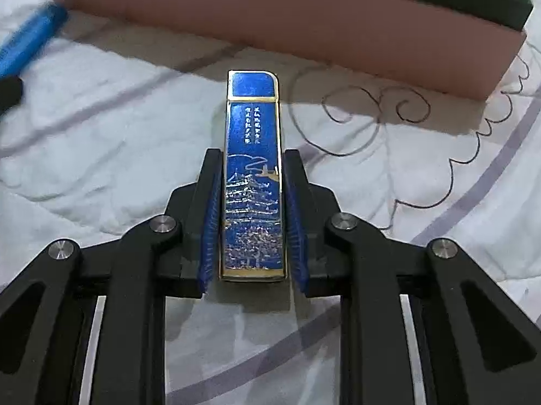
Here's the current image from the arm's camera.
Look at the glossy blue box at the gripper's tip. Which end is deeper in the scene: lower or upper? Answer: upper
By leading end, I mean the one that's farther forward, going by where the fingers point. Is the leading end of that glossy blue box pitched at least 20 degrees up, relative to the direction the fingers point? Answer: yes
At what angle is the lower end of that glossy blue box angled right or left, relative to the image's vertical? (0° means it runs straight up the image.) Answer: right by 1 degree
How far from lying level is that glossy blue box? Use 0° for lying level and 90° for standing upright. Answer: 2 degrees
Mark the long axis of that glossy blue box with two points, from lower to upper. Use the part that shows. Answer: 254,281 and 249,71
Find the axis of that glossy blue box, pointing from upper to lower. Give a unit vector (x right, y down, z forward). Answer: [0.05, 0.96, -0.27]
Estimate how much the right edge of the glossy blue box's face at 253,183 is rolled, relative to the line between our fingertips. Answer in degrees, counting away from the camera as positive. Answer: 0
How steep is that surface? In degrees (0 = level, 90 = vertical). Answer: 4 degrees
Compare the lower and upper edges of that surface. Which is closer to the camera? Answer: lower
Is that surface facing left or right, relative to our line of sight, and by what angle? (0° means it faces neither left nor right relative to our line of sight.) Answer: 0 degrees
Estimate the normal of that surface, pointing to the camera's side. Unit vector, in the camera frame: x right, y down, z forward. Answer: [0.05, -0.27, -0.96]
